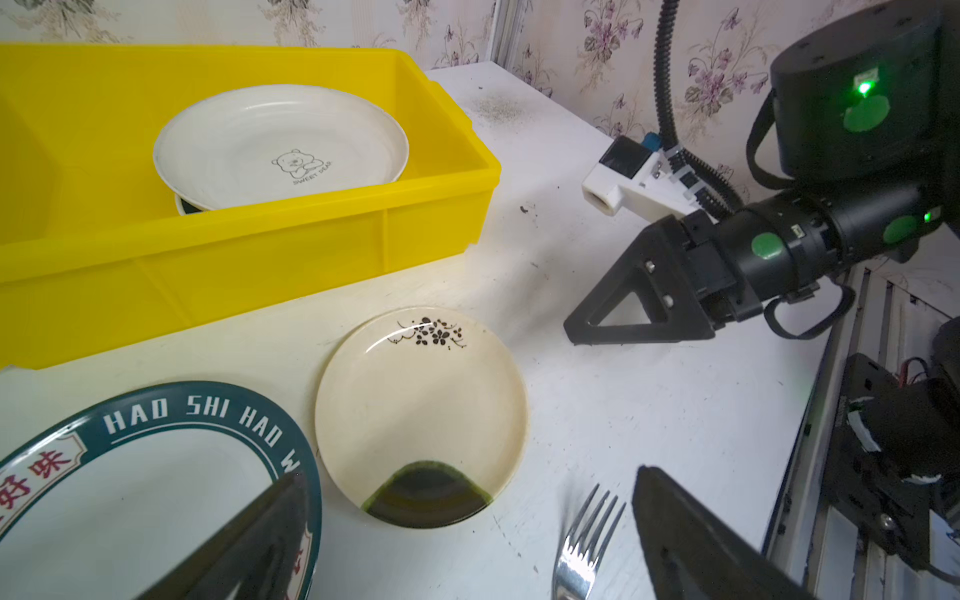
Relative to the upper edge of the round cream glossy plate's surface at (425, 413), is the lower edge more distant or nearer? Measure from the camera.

Nearer.

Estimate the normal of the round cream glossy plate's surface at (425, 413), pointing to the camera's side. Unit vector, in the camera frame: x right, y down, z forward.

(0.20, -0.61, -0.76)

